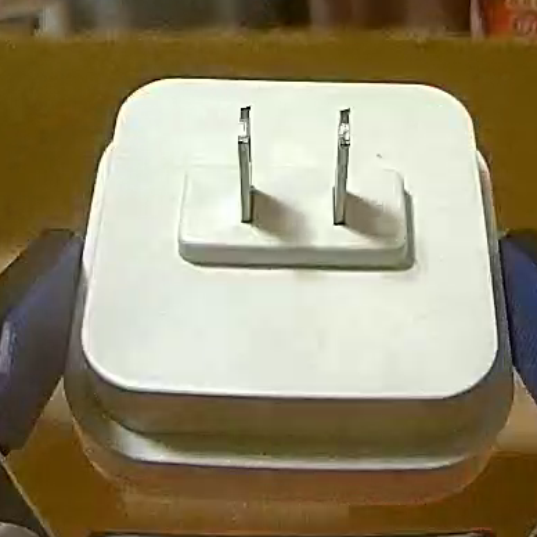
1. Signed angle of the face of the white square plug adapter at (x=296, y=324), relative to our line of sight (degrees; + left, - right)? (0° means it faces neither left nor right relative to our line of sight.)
0
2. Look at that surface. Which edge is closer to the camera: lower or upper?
lower
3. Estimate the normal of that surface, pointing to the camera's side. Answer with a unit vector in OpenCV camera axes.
x=-0.02, y=-0.58, z=-0.82
